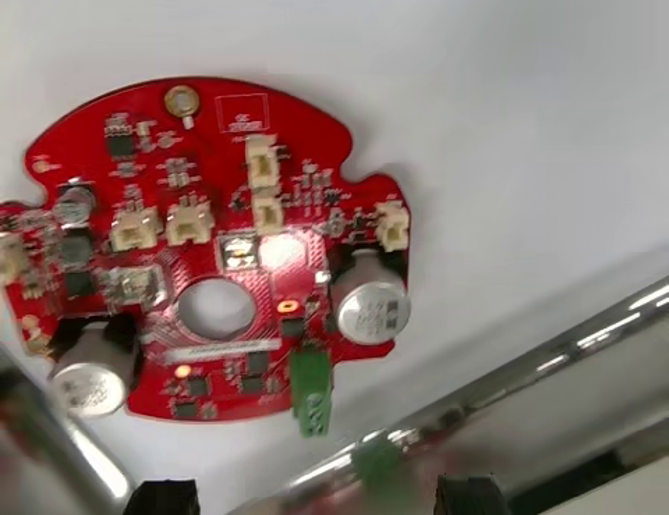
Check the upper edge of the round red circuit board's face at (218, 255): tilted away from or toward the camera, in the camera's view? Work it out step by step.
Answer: Normal (right, down, forward): x=0.15, y=0.51, z=-0.85
Result: Toward
